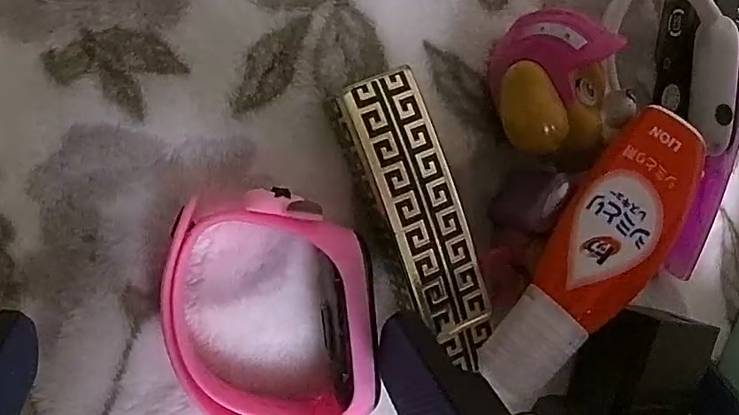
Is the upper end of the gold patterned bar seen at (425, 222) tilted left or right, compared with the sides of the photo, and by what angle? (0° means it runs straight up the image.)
left by 21°
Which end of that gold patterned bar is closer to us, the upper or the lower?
upper
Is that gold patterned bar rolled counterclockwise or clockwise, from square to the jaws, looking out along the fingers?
counterclockwise
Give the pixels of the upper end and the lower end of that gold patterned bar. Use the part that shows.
(364, 78) and (476, 369)
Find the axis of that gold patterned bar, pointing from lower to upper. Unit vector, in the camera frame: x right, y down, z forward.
(-0.38, -0.92, -0.11)
